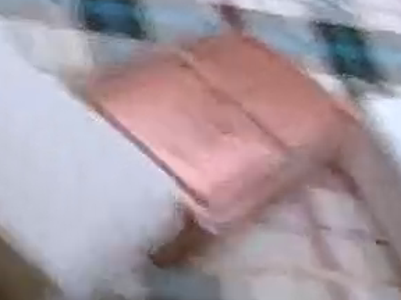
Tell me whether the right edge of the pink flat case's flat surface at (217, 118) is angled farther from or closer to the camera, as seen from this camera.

farther from the camera

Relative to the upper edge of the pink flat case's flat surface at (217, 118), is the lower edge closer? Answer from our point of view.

yep

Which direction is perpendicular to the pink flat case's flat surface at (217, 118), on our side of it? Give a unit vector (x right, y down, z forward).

[0.44, -0.68, -0.59]

